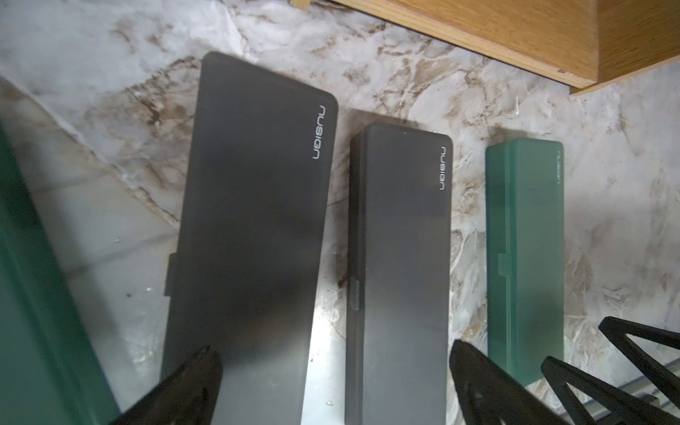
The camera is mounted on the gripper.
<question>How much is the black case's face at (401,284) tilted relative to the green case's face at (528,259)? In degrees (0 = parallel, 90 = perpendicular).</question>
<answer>0°</answer>
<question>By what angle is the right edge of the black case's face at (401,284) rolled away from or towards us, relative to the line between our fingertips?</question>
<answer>21° away from us</answer>
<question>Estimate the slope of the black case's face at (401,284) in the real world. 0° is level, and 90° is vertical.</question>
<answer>1°</answer>
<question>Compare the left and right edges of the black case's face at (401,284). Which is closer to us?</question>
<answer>the left edge</answer>
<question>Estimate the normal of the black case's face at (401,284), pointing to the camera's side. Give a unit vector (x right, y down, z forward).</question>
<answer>[0.38, -0.01, -0.93]</answer>
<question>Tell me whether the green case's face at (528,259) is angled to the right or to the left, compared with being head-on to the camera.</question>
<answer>to the right</answer>
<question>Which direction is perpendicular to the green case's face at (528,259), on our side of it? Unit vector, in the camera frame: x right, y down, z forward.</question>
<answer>[0.38, 0.00, -0.92]</answer>
